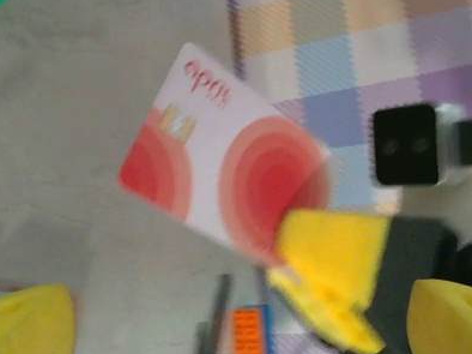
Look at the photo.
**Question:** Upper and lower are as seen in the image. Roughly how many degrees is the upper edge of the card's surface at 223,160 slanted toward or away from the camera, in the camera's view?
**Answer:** 3 degrees away

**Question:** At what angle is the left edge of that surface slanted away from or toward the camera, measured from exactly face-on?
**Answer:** 34 degrees toward

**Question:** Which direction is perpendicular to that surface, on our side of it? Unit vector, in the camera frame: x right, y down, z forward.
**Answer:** [0.57, -0.02, -0.82]

